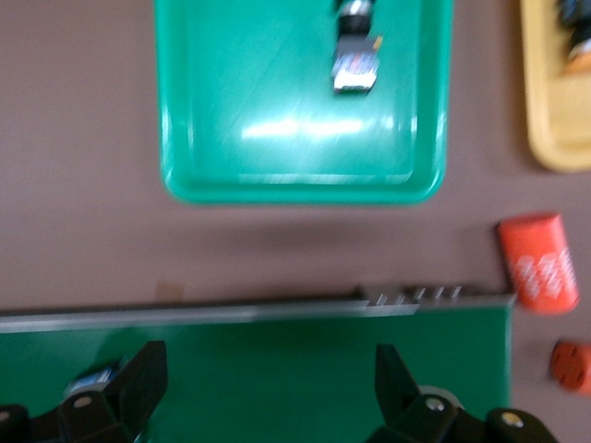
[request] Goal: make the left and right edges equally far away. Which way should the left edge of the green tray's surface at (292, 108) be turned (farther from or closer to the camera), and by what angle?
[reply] turn it 3 deg closer to the camera
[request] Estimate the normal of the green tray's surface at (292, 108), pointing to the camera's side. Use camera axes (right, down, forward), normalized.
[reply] x=-0.05, y=0.10, z=-0.99
